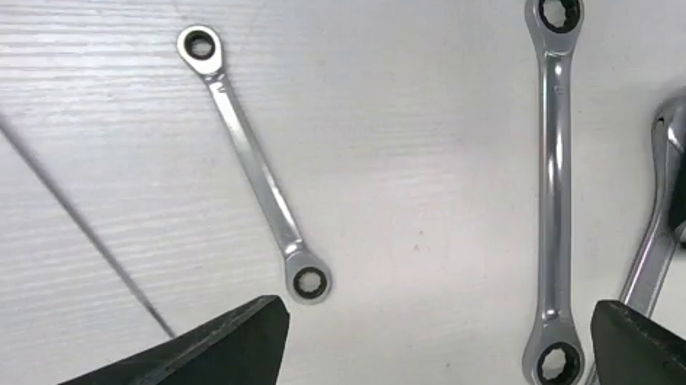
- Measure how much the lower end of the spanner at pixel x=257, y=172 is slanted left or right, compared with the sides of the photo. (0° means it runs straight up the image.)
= 25° right.
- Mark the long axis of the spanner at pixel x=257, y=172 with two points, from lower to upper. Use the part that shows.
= x=318, y=302 and x=191, y=26
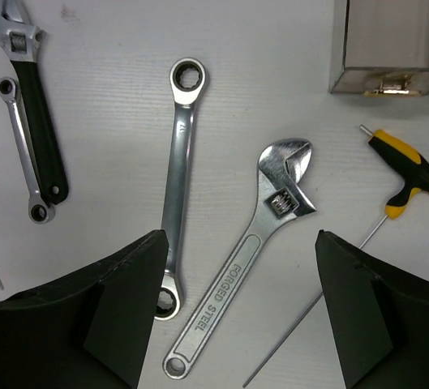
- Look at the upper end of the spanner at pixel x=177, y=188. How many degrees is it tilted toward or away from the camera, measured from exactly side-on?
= 6° toward the camera.
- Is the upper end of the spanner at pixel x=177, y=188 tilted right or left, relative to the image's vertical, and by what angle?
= 4° right.
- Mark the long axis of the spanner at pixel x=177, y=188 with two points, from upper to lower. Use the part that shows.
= x=187, y=57 and x=167, y=319
